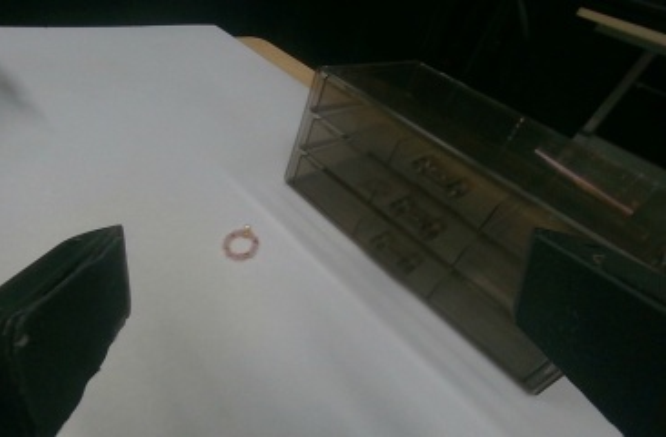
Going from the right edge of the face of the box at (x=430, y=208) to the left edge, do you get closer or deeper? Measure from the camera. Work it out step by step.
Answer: Normal (right, down, forward): [-0.64, 0.27, -0.72]
Result: deeper
